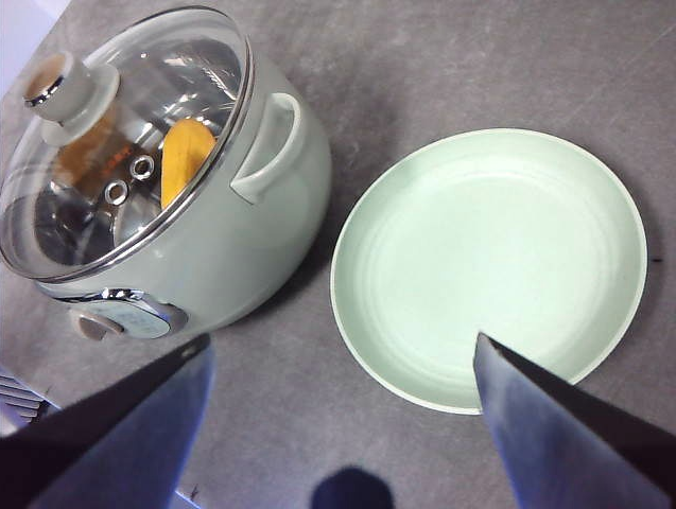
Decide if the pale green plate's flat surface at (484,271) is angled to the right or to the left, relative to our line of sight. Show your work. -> Normal (right, down, forward): x=-0.45, y=-0.39, z=-0.80
Result: to the left
